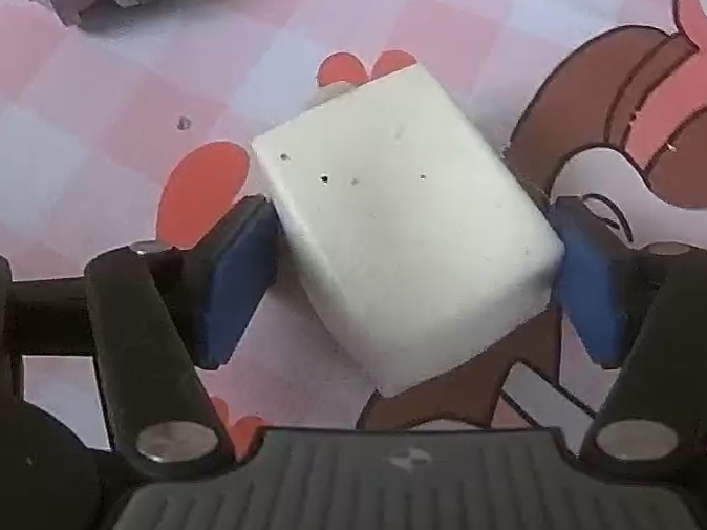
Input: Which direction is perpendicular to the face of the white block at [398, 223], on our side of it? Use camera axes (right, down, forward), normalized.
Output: [-0.05, -0.37, -0.93]
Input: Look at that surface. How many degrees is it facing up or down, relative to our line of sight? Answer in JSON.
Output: {"direction": "up", "degrees": 25}
